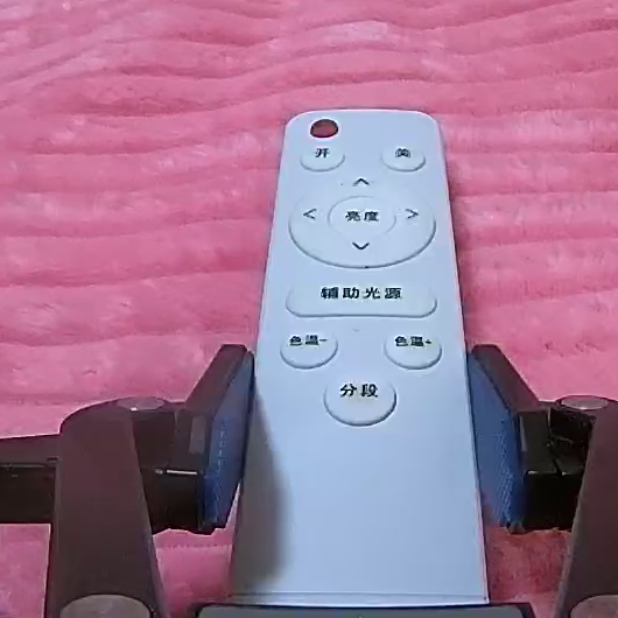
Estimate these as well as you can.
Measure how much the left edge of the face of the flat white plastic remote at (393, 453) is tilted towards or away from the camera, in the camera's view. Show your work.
Normal (right, down, forward): x=-0.10, y=-0.69, z=-0.72
Result: 3 degrees away
